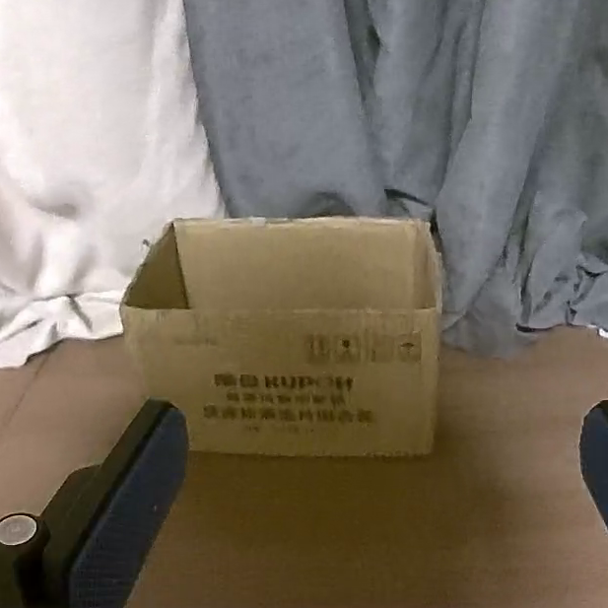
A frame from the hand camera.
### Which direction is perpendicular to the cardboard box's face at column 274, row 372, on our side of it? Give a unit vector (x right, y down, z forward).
(-0.10, 0.56, -0.82)

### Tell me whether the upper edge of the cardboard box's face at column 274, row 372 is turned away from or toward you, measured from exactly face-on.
Toward.

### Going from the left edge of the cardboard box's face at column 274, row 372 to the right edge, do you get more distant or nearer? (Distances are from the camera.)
Nearer.

